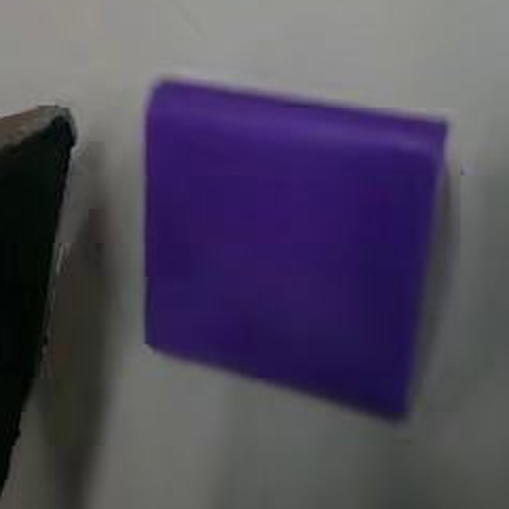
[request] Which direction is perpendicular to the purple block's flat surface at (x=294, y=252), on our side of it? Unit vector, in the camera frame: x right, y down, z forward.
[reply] (-0.25, 0.48, -0.84)
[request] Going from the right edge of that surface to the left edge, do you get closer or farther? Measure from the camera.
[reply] farther
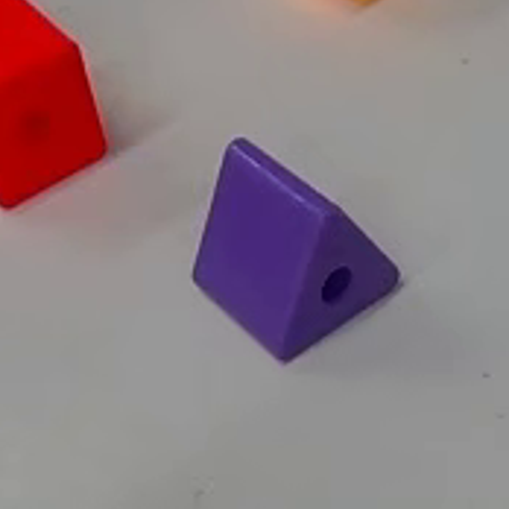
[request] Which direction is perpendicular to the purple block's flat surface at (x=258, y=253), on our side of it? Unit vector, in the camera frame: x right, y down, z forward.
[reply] (-0.73, 0.12, -0.68)
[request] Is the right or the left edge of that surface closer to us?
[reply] right
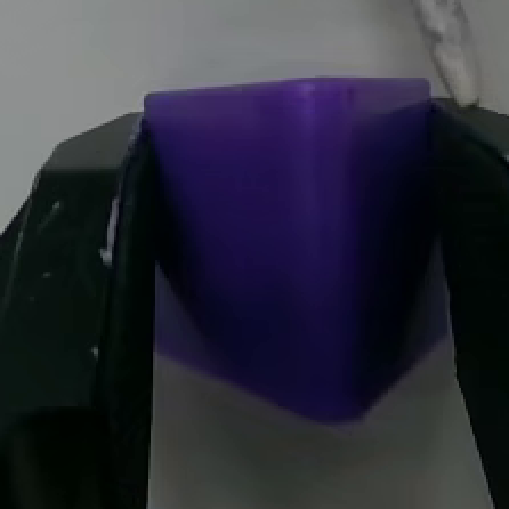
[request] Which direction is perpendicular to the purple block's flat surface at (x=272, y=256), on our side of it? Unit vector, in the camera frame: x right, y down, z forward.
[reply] (-0.50, 0.22, -0.84)
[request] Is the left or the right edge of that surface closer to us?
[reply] right
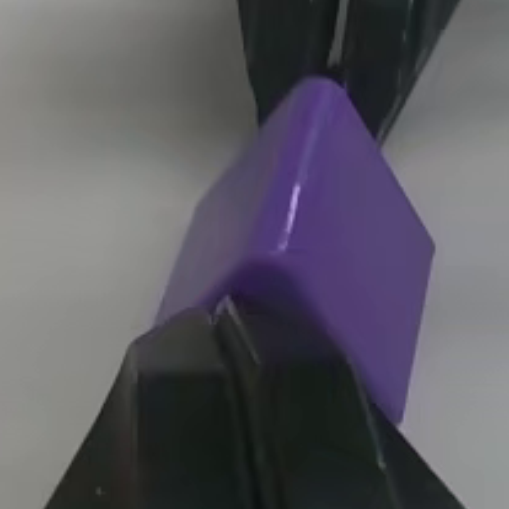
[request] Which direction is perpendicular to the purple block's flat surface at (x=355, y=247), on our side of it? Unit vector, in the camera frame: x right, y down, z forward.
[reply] (0.83, -0.17, -0.54)
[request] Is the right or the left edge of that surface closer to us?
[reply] left
